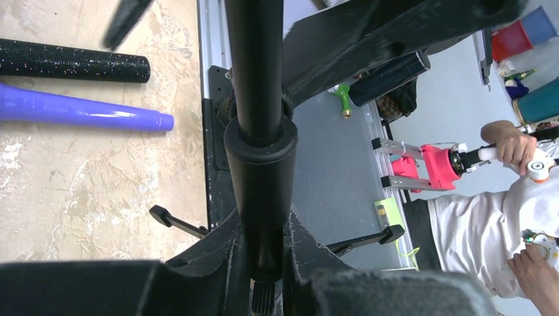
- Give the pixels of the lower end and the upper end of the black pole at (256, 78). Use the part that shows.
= (260, 146) and (252, 0)
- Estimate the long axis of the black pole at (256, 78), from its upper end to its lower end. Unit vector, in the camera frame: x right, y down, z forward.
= [-0.01, 0.68, 0.74]
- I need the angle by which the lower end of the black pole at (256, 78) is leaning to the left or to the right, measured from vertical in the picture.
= 3° to the right
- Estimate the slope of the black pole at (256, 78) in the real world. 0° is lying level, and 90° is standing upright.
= 49°
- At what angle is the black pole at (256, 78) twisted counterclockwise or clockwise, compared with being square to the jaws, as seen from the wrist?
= 0°
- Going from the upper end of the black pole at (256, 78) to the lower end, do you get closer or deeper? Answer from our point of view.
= deeper
